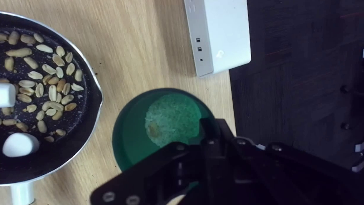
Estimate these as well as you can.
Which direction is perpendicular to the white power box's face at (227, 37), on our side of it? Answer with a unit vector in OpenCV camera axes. (0.48, 0.23, -0.85)
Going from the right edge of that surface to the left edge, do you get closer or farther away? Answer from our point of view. closer
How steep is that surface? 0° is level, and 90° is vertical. 3°
